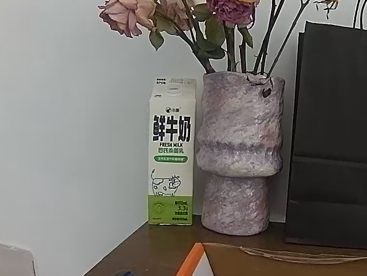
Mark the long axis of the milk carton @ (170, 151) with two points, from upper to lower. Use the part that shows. (172, 77) and (171, 225)
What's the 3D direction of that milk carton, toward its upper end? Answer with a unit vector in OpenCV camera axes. x=0.01, y=-1.00, z=-0.07
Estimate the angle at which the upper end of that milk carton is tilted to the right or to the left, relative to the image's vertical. 0 degrees
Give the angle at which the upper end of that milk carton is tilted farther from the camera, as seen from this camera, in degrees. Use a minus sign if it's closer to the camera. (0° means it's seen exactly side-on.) -6
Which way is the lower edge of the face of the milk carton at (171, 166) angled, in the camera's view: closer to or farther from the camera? farther
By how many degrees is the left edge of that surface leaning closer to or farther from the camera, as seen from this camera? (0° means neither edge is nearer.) farther by 4 degrees
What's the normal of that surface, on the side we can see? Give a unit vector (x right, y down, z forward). x=-0.04, y=0.07, z=-1.00
